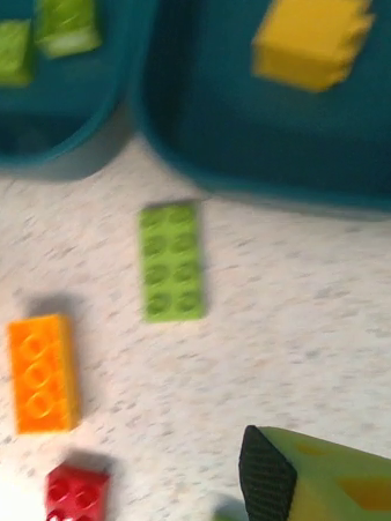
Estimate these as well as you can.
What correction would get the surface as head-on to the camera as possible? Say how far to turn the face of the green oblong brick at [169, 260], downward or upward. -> turn it downward by 9°
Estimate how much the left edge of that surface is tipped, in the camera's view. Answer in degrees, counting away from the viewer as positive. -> 9
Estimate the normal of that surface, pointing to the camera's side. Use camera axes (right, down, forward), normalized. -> [-0.11, -0.16, -0.98]
